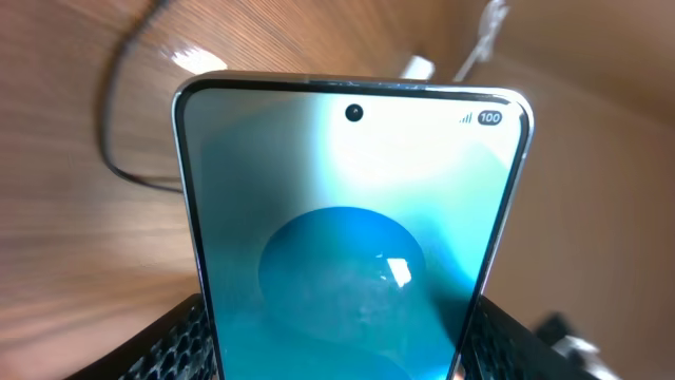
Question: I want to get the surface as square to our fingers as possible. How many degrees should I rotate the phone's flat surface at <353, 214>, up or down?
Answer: turn it down by 3 deg

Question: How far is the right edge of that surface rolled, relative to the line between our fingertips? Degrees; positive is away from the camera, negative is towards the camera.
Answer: 0

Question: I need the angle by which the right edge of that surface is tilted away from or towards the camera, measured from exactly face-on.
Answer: away by 3 deg

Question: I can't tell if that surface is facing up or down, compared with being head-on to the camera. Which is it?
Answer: down

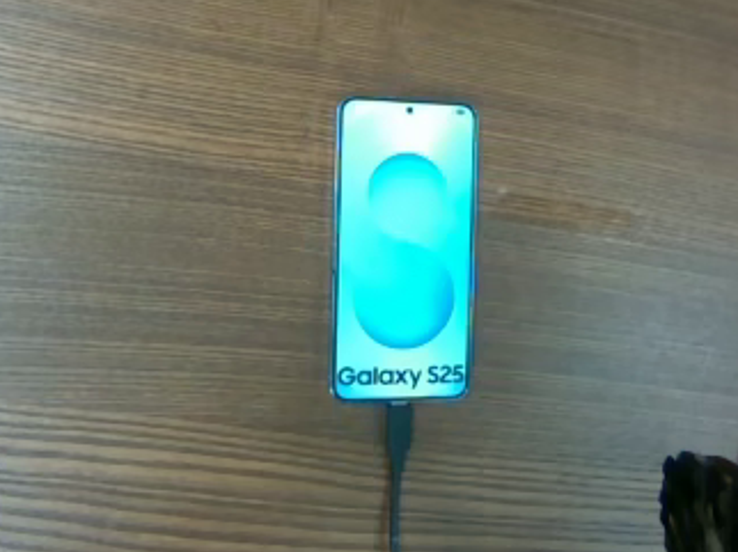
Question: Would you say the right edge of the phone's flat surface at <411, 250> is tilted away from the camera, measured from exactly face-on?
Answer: yes

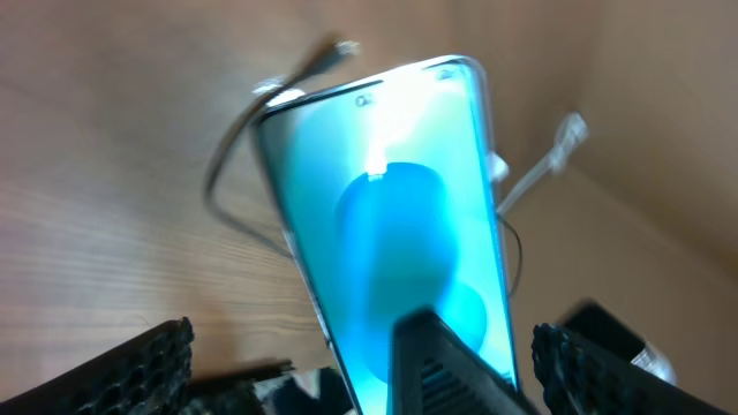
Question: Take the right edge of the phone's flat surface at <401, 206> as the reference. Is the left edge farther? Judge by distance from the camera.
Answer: no

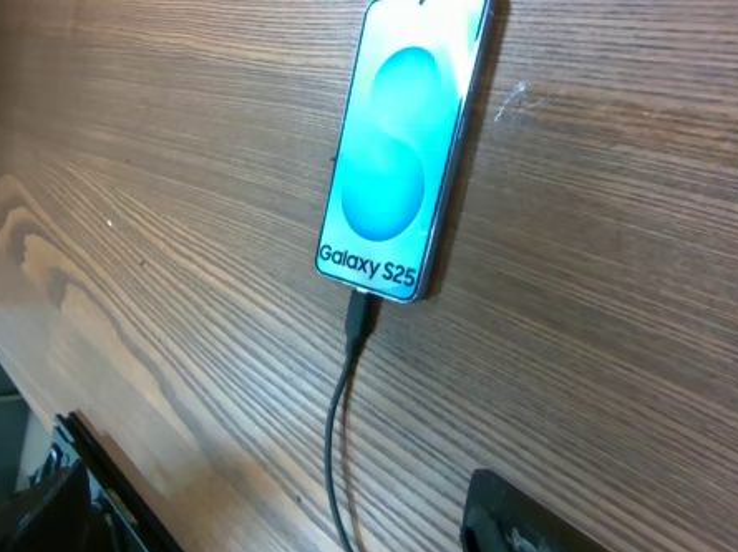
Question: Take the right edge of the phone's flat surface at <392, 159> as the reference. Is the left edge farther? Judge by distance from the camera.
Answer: yes

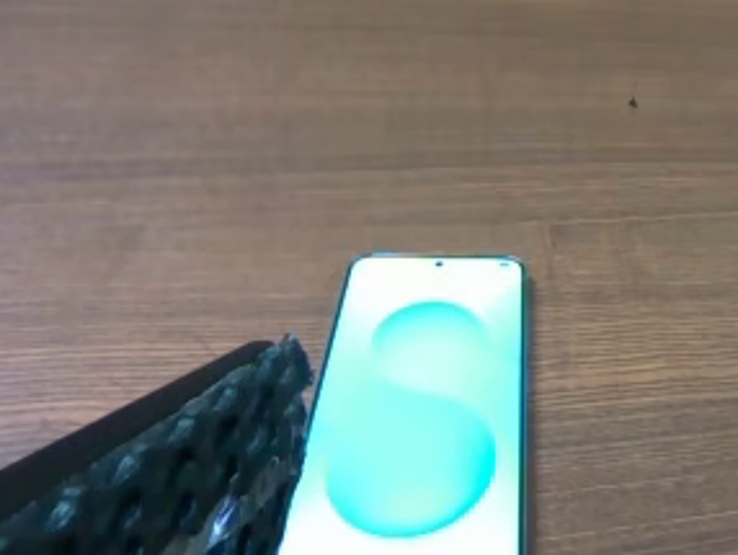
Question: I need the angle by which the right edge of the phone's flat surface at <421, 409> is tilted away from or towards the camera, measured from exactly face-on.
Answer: towards by 2 deg

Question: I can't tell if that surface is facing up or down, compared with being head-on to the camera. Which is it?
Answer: up

